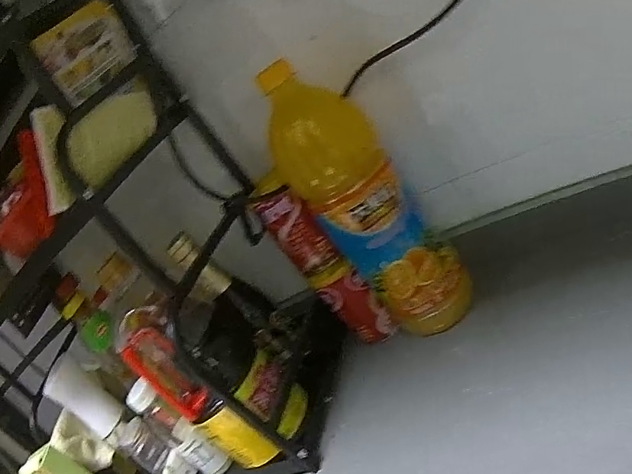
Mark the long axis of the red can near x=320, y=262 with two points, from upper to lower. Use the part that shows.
x=260, y=183 and x=383, y=341
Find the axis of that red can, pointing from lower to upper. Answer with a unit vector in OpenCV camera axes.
(-0.61, -0.77, -0.21)
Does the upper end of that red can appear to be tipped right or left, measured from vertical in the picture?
Left.
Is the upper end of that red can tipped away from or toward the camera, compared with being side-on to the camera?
Toward the camera.
